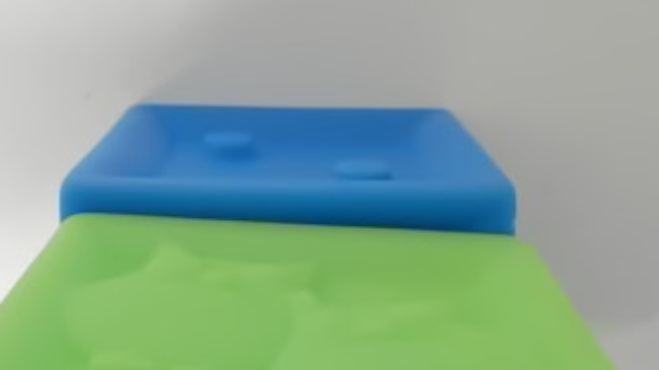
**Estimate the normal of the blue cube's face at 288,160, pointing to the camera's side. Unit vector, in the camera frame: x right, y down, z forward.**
(0.03, -0.97, -0.25)

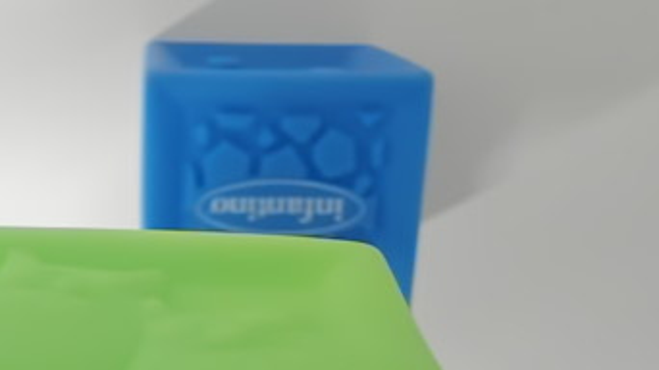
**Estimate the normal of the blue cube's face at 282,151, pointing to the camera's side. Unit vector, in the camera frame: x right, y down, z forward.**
(0.18, 0.22, -0.96)

